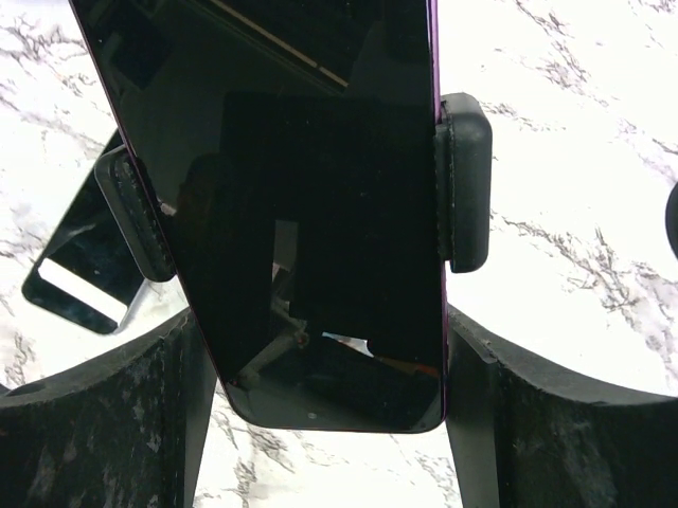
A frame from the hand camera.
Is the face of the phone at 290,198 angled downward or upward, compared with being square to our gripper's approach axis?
up

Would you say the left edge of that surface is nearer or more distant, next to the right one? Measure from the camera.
more distant

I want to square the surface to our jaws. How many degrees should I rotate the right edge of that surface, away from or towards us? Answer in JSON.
{"turn": "away", "degrees": 4}

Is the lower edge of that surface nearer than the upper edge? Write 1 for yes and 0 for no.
0

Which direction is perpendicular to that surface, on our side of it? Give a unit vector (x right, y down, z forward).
(-0.08, 0.45, -0.89)

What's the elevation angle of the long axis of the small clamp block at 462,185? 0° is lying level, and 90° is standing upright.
29 degrees

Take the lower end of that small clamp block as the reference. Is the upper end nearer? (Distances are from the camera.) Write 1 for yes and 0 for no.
1

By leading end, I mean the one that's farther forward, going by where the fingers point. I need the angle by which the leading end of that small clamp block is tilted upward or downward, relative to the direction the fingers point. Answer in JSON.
{"direction": "up", "degrees": 65}

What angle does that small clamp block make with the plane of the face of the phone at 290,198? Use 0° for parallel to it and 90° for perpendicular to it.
2 degrees

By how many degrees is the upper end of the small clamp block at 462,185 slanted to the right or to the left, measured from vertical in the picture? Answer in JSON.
{"direction": "right", "degrees": 1}

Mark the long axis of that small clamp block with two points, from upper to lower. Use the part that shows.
463,92 and 461,272

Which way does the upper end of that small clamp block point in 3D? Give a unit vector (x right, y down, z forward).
(-0.11, -0.91, -0.41)

